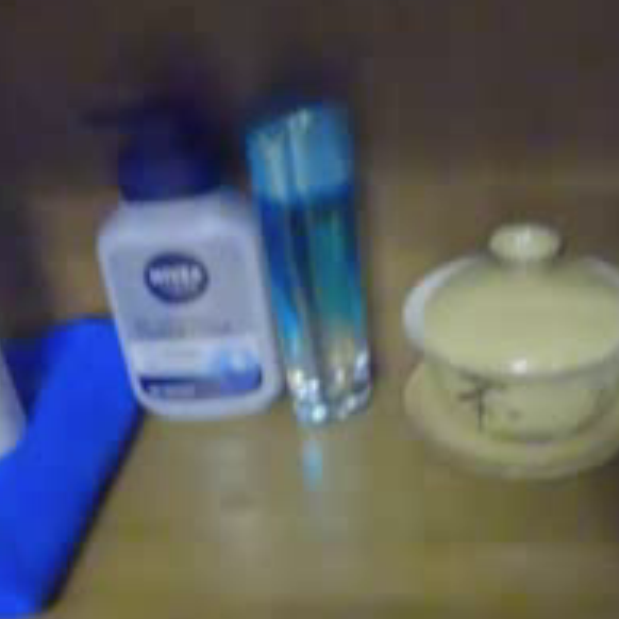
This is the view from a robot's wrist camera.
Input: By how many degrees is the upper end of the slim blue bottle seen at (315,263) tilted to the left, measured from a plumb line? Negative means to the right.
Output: 0
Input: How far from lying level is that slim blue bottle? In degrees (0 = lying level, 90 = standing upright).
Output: 86 degrees
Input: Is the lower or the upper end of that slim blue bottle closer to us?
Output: the upper end
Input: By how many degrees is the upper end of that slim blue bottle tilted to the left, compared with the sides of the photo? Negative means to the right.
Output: 8
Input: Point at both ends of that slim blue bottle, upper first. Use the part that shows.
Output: (294,104) and (337,421)
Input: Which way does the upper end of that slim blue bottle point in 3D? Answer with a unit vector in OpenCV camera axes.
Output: x=-0.11, y=-0.80, z=-0.58
